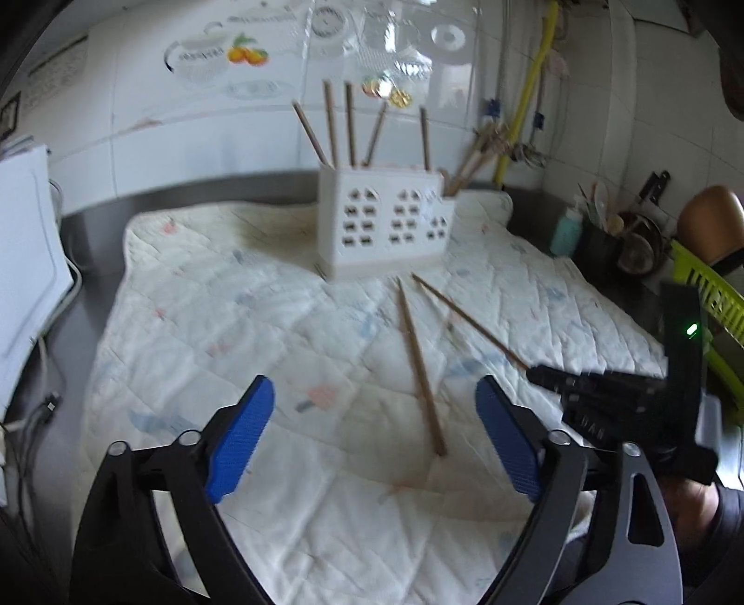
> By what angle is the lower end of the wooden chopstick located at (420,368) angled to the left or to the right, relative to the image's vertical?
right by 14°
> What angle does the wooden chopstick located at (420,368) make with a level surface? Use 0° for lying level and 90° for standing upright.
0°
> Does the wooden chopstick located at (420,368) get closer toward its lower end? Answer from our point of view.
yes
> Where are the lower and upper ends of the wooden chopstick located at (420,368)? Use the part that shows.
(441,456) and (396,278)
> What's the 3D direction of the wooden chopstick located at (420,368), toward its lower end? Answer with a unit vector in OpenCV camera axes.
x=0.07, y=0.58, z=-0.82
